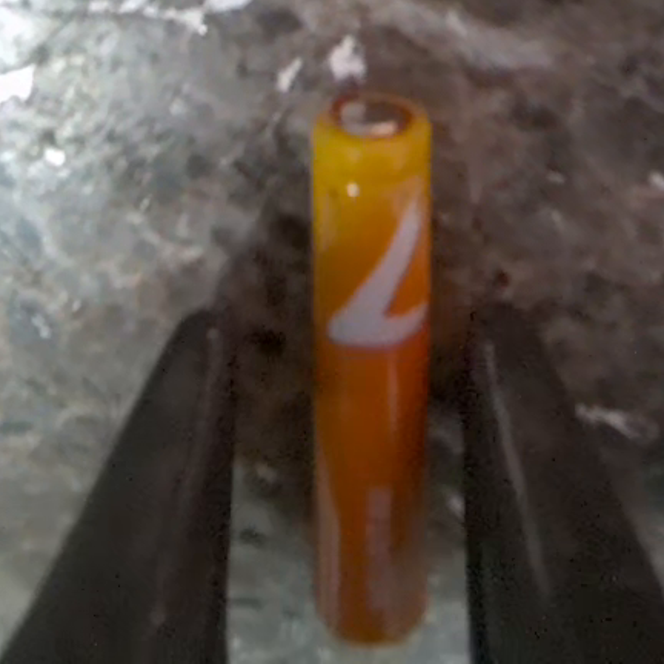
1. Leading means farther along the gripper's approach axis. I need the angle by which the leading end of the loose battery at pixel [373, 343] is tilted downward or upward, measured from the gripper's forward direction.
up by 72 degrees
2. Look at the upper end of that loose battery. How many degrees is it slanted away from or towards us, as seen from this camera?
towards by 38 degrees
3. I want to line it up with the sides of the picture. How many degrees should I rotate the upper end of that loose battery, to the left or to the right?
0 degrees
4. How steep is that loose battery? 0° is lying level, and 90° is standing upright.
3 degrees
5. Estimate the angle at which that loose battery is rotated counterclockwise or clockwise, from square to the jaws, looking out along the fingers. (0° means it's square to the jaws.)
0 degrees
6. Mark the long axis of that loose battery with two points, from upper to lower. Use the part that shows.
[374, 96] and [371, 643]
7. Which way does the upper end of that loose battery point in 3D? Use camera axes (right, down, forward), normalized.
x=0.00, y=-0.81, z=-0.59
